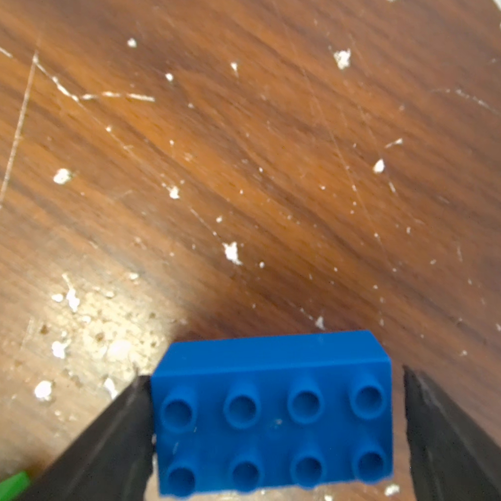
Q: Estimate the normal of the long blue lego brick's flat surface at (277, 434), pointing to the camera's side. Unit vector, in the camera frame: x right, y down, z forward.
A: x=-0.03, y=0.05, z=-1.00
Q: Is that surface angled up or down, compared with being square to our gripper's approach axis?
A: up
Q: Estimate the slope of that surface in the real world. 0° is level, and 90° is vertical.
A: 6°
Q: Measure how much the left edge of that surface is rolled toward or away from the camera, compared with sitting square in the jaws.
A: toward the camera by 2°
